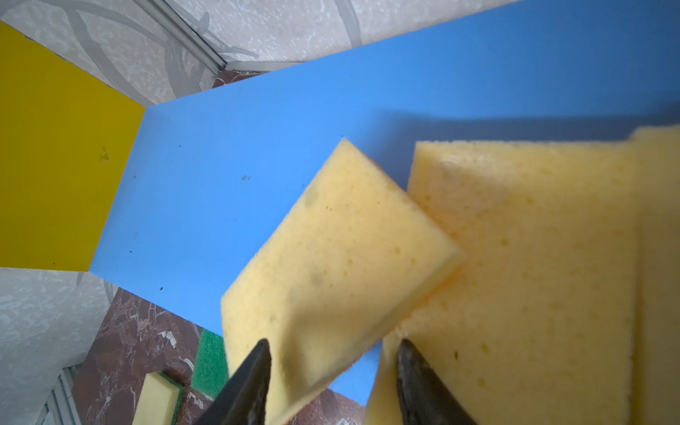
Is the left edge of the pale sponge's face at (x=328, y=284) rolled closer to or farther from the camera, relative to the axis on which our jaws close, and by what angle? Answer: 38° farther.
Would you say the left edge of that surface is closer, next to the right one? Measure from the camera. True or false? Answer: False.
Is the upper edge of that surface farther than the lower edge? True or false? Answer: True.
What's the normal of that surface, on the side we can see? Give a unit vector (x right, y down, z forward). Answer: x=-0.59, y=-0.37, z=-0.72
